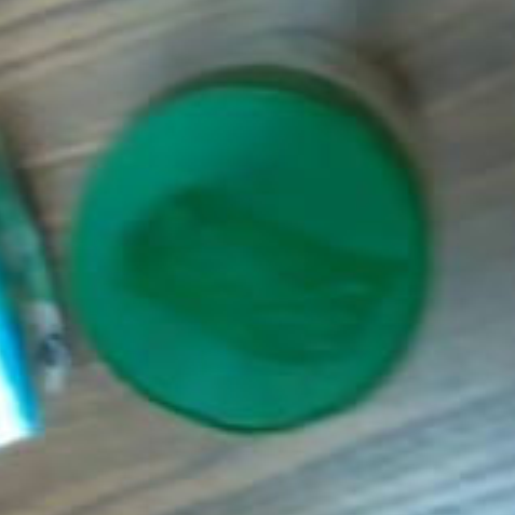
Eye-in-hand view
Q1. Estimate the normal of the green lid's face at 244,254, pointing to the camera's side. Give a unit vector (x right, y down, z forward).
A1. x=-0.12, y=0.28, z=-0.95

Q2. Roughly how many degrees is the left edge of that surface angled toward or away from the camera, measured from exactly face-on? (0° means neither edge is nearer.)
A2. 8 degrees away

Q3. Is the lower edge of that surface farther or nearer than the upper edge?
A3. farther

